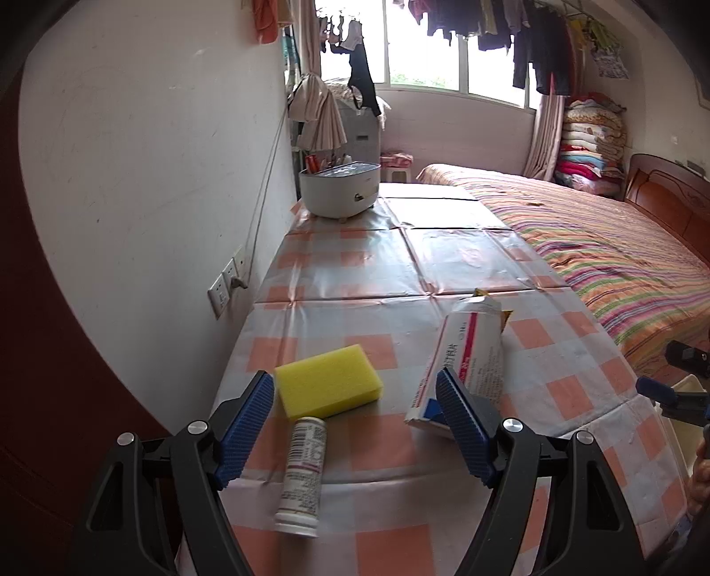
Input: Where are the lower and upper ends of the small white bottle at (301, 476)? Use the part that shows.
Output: (295, 535) and (309, 416)
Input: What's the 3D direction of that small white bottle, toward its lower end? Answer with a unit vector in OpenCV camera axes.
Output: x=-0.02, y=0.56, z=-0.83
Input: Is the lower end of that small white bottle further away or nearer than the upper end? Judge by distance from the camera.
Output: nearer
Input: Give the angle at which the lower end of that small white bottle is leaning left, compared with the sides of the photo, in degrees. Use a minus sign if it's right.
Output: 7
